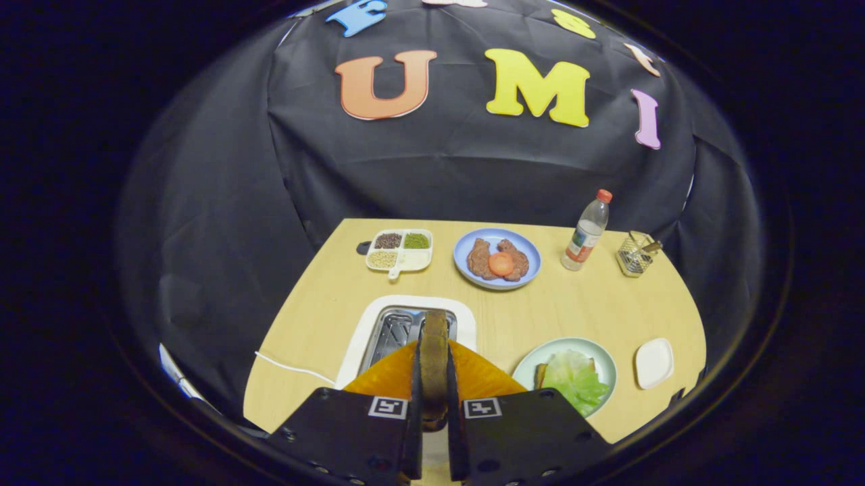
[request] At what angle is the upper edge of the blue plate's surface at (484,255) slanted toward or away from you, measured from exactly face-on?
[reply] Away by 45 degrees
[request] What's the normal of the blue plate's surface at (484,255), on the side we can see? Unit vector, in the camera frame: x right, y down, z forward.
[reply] [-0.04, -0.75, -0.66]
